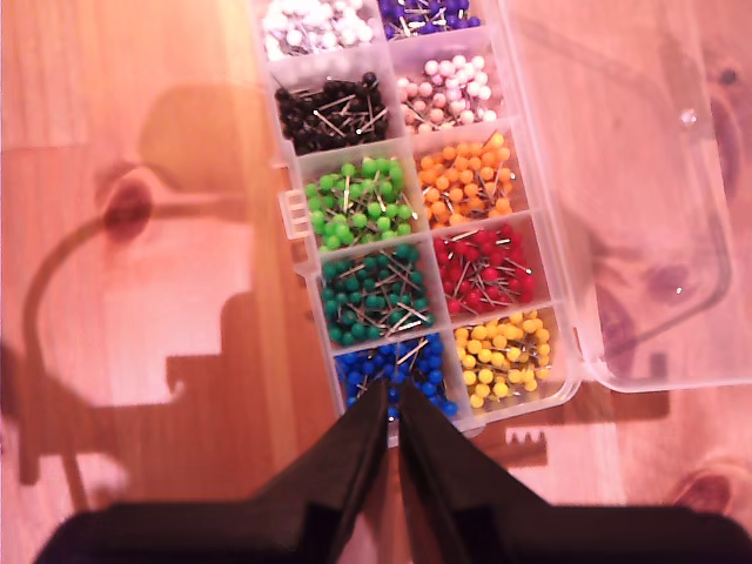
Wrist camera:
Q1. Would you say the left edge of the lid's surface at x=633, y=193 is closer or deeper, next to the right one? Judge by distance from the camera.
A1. closer

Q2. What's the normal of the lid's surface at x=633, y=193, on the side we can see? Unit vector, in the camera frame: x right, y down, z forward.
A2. (0.10, -0.07, -0.99)

